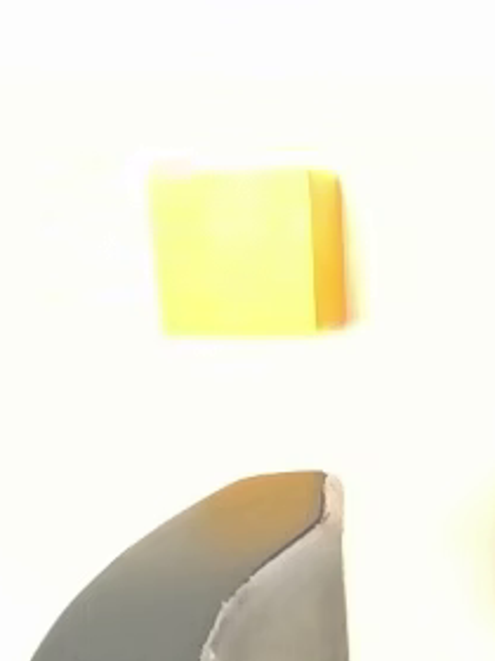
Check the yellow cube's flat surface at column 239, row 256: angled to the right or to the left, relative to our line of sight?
to the left

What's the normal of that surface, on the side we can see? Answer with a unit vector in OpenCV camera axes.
(-0.28, 0.10, -0.96)

